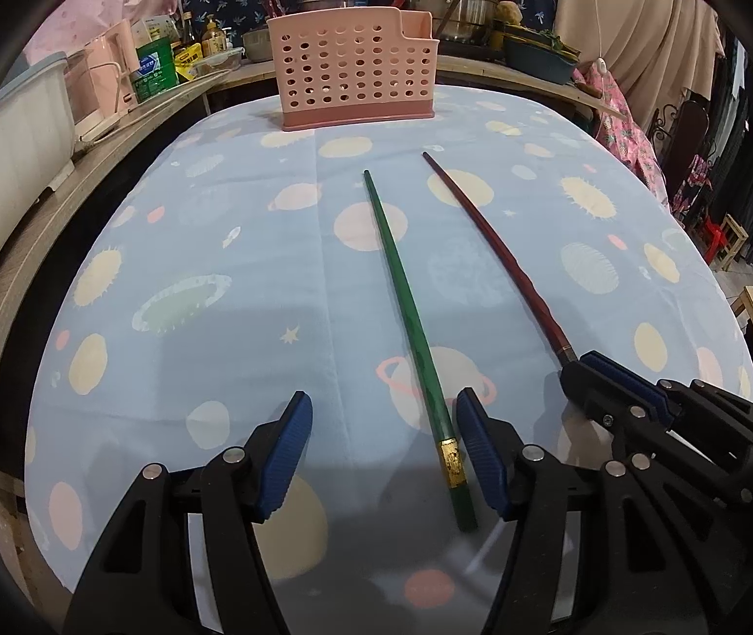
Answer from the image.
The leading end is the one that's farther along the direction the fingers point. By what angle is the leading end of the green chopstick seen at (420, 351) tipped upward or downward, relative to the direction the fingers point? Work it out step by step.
Ends: upper (365, 170); lower (468, 532)
Axis, lower to upper (right, down, forward): (-0.18, -0.82, 0.54)
Fingers: (0.01, -0.27, 0.96)
Result: 41° up
